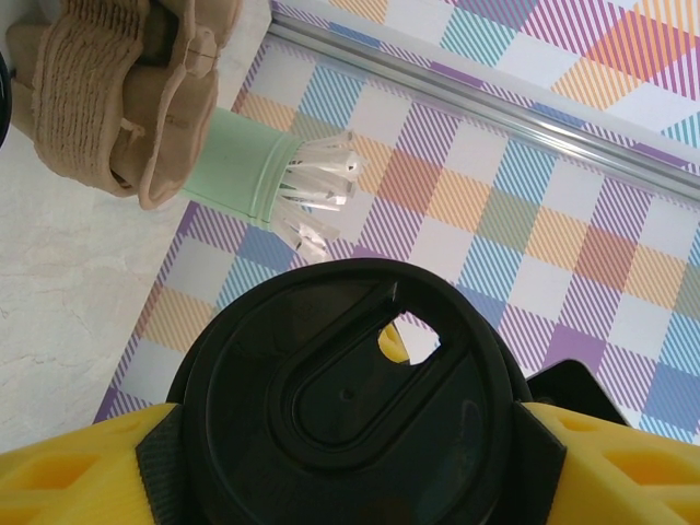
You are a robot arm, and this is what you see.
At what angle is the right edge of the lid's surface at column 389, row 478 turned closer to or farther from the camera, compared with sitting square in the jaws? 1 deg farther from the camera.
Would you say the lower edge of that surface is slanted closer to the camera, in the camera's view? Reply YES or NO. YES
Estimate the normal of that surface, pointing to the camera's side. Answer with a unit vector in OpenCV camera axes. x=0.02, y=-0.60, z=-0.80
